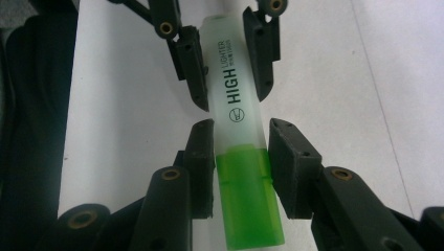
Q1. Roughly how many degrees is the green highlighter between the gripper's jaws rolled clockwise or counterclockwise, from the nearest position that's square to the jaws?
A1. CCW by 10°.

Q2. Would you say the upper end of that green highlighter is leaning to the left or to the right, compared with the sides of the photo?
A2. Left.

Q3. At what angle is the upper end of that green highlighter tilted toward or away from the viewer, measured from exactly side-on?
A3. Away by 21°.

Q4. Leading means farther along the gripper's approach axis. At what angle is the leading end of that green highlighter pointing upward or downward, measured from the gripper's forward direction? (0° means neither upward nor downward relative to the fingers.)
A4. Up by 54°.

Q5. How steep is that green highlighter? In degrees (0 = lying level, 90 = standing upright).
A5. 3°.

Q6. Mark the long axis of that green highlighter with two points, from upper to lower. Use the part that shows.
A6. (218, 15) and (256, 247)

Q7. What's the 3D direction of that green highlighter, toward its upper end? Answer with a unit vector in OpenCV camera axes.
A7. [-0.13, -0.94, 0.31]

